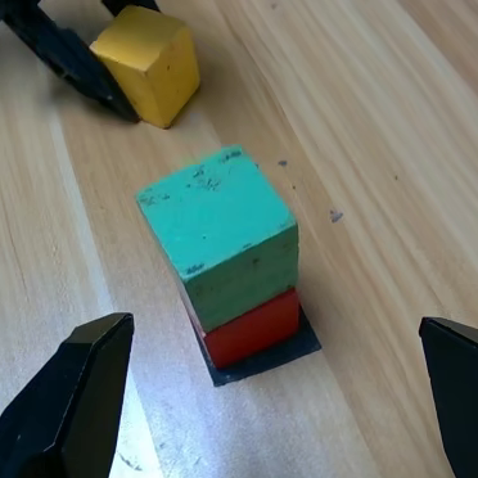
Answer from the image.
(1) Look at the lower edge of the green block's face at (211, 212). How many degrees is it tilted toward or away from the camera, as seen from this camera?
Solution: 41° toward
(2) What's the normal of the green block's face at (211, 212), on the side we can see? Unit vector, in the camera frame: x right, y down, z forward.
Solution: (-0.12, -0.60, -0.79)
